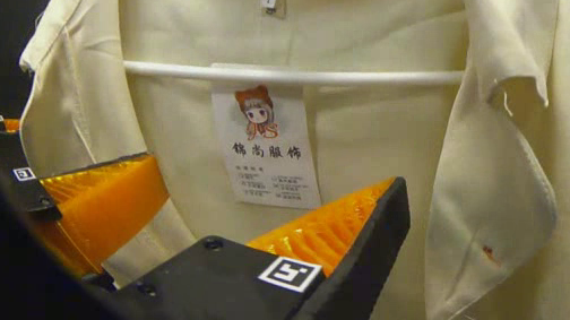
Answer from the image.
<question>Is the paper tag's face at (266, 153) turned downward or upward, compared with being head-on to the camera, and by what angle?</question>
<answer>23° down</answer>
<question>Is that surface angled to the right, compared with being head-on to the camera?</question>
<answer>no</answer>
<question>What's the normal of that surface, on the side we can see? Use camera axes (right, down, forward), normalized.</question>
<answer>(-0.22, 0.39, -0.89)</answer>
